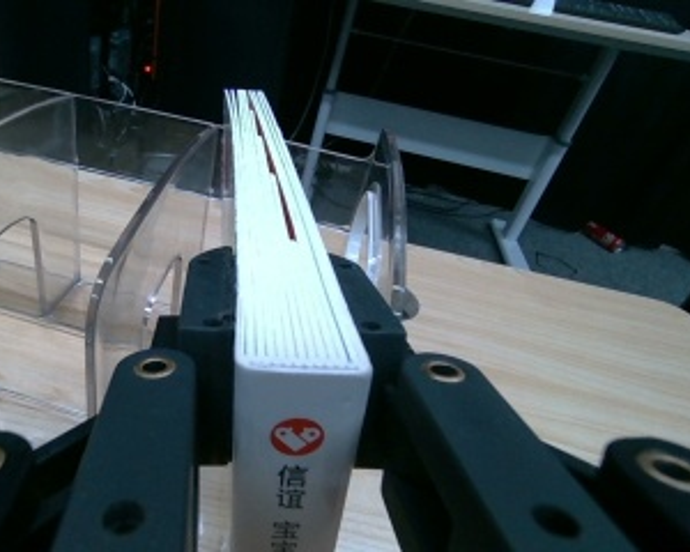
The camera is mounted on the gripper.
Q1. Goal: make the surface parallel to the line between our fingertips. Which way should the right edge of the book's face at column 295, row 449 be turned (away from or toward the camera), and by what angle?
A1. turn it toward the camera by 1°

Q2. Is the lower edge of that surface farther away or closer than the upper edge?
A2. farther away

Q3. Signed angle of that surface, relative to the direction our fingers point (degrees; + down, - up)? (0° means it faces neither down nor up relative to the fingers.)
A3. 8

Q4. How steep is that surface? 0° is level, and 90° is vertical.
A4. 78°

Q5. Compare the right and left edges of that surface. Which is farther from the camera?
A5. right

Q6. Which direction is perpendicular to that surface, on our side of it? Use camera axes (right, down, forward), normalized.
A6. (0.23, 0.42, -0.88)

